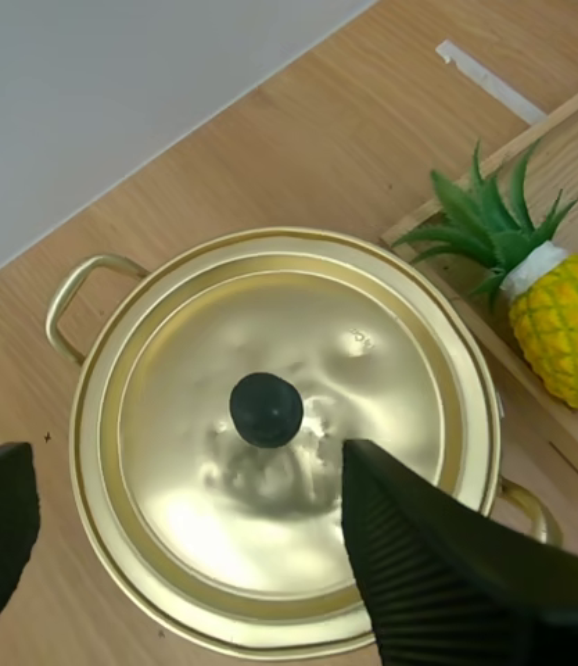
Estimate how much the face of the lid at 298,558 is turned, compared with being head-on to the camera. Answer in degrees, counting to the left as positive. 5
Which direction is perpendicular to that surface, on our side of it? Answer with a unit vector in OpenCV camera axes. (-0.10, -0.32, -0.94)
